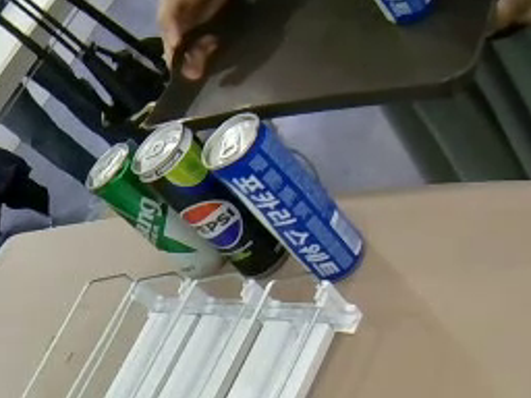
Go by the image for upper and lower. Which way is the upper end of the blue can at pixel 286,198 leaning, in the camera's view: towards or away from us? towards
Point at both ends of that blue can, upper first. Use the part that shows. 217,128 and 352,272
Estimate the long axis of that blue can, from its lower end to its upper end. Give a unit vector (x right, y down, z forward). (-0.63, -0.64, -0.44)
